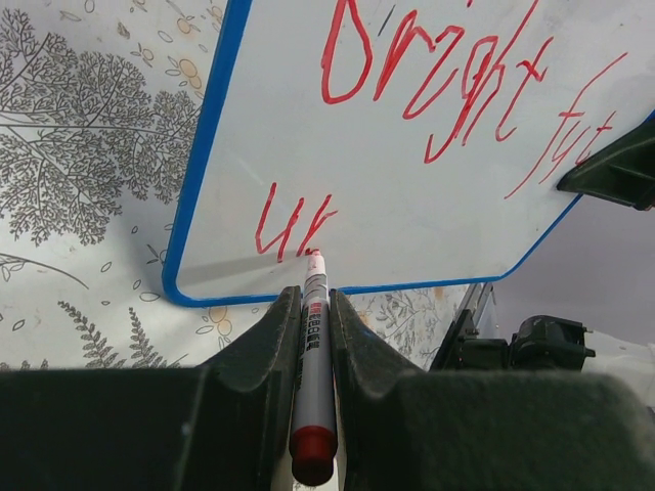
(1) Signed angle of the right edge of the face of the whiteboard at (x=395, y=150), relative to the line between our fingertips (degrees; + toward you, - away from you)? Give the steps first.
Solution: Normal (right, down, forward): (0.44, 0.67, -0.60)
Line between the fingertips: (1.00, 0.00, 0.02)
Result: -26
